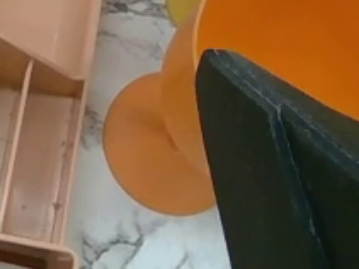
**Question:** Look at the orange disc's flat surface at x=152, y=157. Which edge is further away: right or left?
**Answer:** the right edge

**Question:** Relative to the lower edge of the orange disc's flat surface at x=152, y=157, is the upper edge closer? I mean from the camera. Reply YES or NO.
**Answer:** NO

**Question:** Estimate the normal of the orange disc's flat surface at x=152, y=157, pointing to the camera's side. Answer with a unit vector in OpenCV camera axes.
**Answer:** (0.29, -0.17, -0.94)

